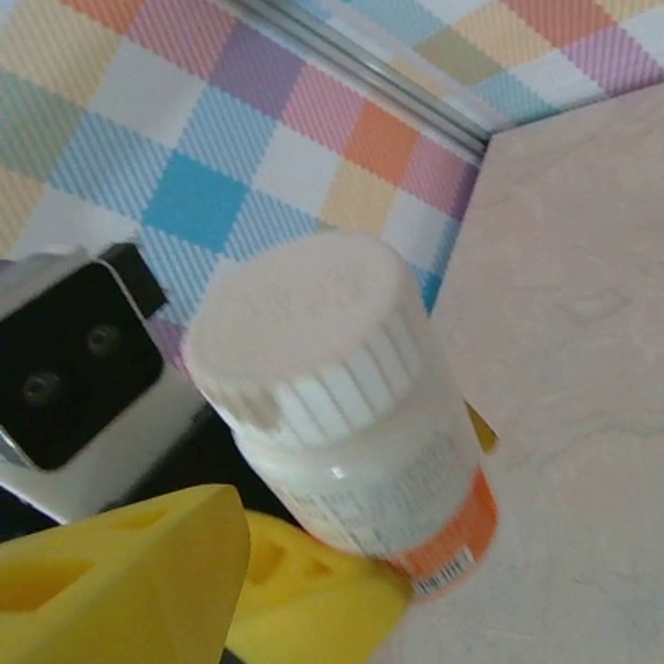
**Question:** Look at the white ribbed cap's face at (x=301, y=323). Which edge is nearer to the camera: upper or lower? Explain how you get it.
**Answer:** Normal (right, down, forward): (-0.36, -0.68, -0.64)
Result: the lower edge

